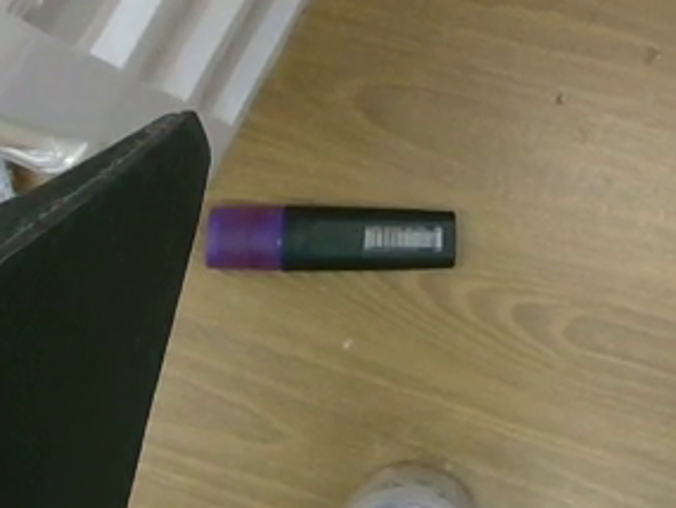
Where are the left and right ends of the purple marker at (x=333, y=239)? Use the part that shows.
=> (x=206, y=238) and (x=456, y=240)
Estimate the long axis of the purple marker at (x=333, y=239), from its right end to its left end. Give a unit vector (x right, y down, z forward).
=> x=-1.00, y=-0.03, z=0.10
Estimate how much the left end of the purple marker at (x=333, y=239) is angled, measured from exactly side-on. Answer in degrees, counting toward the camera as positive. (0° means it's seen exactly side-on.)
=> -6
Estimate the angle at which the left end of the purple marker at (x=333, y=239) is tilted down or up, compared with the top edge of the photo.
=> 1° up
